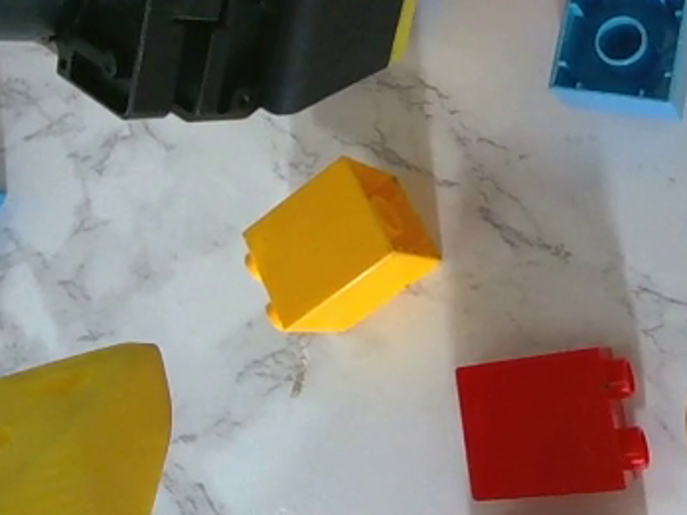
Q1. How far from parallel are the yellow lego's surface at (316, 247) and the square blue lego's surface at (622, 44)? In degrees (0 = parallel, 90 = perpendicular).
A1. 3°

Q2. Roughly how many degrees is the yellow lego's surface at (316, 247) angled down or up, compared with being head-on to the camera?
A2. 6° up

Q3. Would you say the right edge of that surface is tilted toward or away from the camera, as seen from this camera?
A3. Toward

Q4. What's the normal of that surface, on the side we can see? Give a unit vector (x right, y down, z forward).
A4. [-0.50, -0.08, -0.86]

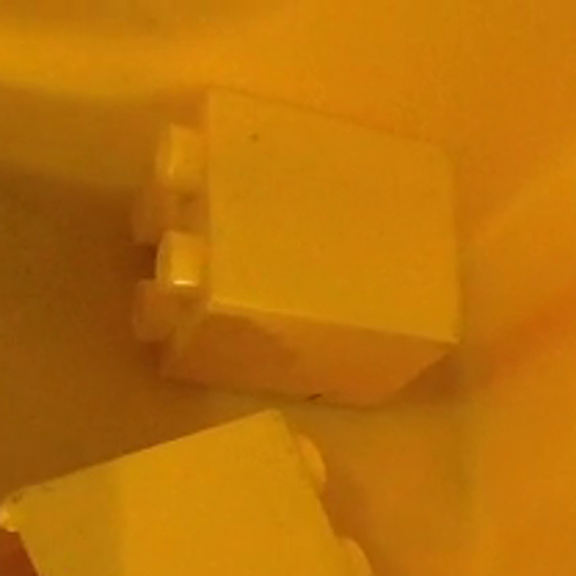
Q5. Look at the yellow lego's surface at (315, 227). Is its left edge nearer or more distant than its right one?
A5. Nearer

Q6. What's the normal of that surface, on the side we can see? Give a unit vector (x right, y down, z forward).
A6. [0.32, -0.34, -0.88]

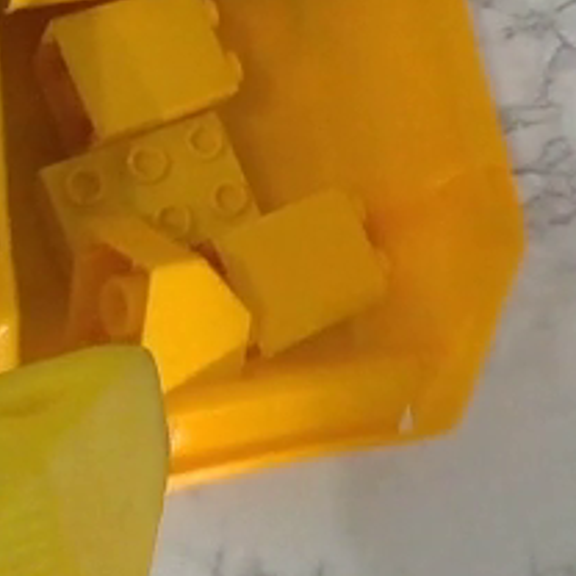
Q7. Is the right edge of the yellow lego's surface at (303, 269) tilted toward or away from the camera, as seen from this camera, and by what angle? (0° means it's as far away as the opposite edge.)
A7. 21° away

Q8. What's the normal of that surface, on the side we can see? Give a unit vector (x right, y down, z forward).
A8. [0.34, -0.17, -0.93]

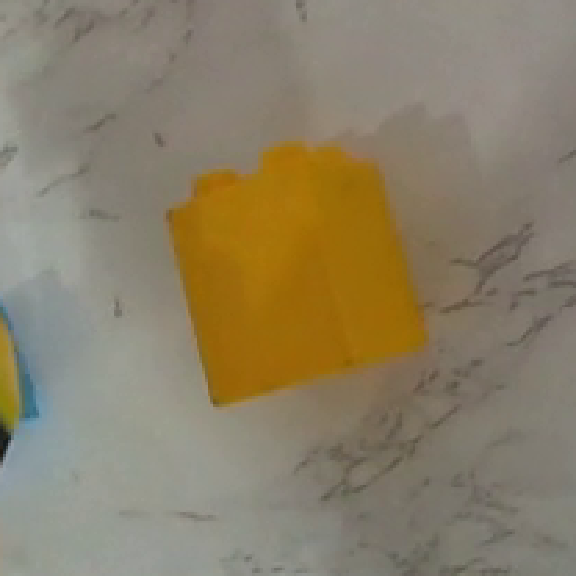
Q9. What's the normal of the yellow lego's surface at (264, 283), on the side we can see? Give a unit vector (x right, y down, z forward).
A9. [-0.52, 0.06, -0.85]

